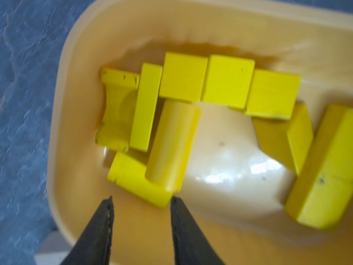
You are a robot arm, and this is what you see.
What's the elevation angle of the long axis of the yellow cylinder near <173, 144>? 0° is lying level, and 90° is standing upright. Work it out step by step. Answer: Ends: upper <183, 102>; lower <162, 189>
Axis, lower to upper (right, down, forward): (0.25, -0.96, -0.15)
Up: (0.06, 0.27, -0.96)
Result: 6 degrees.
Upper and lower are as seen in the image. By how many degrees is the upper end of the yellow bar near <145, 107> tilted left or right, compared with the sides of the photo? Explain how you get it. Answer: Ends: upper <153, 63>; lower <138, 150>
Result: Right by 10 degrees.
